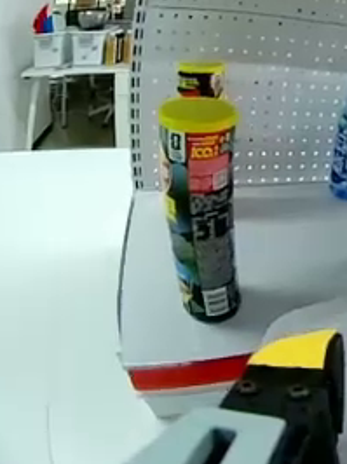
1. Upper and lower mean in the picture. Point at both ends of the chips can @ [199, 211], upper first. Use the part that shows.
[197, 98] and [216, 322]
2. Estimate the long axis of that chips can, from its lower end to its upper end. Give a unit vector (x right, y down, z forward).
(-0.11, -0.81, -0.57)
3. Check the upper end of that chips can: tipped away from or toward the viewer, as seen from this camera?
toward
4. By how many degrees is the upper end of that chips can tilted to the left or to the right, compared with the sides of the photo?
5° left
